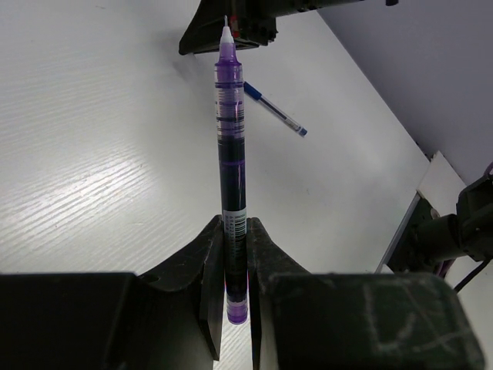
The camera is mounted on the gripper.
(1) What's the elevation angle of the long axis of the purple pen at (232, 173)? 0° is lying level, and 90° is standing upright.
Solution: 40°
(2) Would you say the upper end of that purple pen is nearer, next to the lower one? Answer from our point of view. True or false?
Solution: true
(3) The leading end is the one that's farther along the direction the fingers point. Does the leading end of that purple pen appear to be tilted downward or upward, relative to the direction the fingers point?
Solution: upward
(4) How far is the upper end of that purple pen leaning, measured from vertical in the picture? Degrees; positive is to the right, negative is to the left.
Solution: -2
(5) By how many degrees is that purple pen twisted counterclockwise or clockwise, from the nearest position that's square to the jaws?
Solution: 0°
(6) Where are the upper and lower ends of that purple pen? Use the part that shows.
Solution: (228, 16) and (237, 323)
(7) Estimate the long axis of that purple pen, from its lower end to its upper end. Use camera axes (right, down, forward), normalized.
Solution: [-0.01, -0.93, -0.36]
